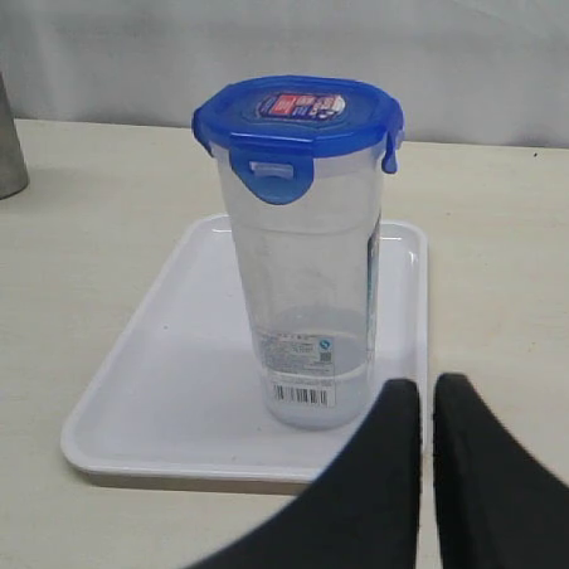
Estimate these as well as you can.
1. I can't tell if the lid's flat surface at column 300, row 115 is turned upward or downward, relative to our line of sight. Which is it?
up
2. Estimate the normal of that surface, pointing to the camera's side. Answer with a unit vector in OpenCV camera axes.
x=-0.07, y=-0.81, z=-0.59
